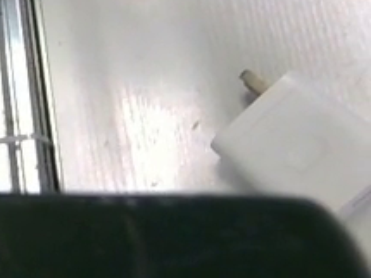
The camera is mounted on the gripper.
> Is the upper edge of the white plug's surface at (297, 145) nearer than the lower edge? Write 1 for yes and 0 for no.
0
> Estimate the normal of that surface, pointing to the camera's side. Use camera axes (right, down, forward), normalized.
(-0.21, -0.20, -0.96)
